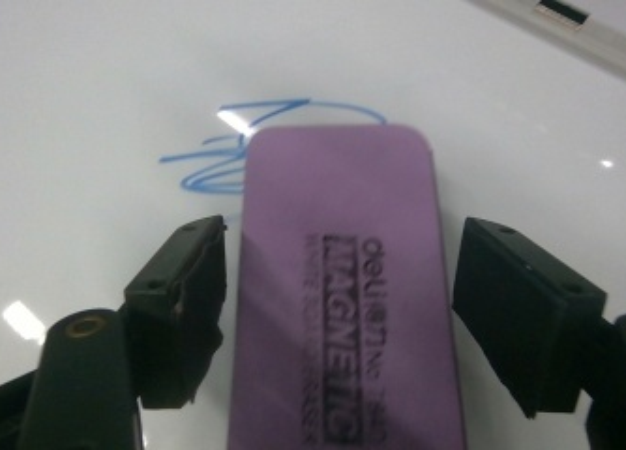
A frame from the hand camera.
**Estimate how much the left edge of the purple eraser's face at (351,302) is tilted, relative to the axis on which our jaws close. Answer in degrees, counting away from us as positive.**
2

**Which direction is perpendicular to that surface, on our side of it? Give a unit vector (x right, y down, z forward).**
[0.00, -0.31, -0.95]

